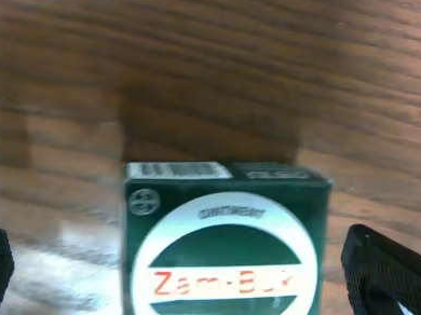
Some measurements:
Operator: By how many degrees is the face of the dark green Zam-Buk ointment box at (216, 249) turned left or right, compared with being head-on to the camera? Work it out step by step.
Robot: Normal (right, down, forward): x=0.23, y=0.20, z=-0.95
Result: 15 degrees right.
